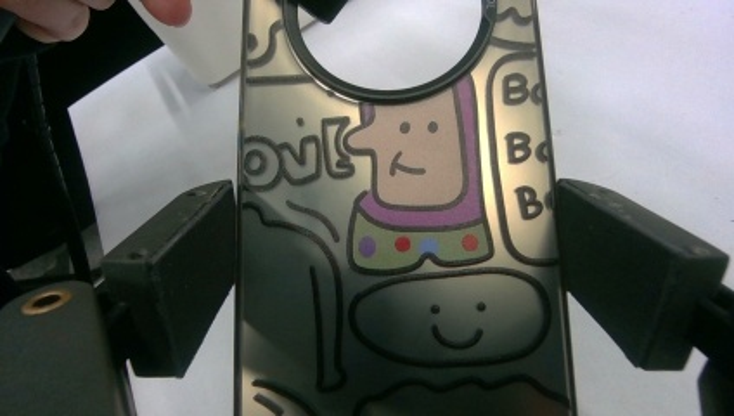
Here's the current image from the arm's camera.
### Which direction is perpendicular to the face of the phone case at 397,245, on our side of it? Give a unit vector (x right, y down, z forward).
x=-0.03, y=-0.09, z=-1.00

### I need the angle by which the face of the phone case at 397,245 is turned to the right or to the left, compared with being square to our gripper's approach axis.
To the left by 3 degrees.

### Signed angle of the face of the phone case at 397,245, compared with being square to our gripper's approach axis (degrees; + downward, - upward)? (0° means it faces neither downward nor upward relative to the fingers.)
-22

